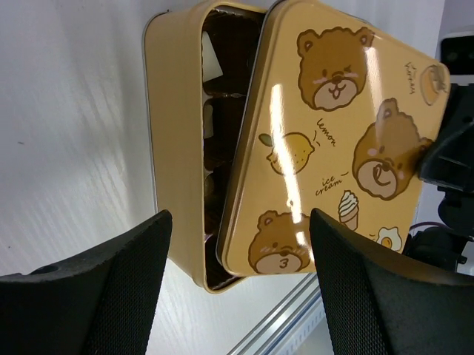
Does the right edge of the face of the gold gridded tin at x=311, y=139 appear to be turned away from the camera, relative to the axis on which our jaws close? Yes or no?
yes
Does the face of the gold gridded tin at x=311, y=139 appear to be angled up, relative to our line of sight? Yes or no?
no
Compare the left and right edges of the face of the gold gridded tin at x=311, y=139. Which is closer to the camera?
left
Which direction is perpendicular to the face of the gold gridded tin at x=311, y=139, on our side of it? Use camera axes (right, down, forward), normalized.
x=0.43, y=0.35, z=-0.83
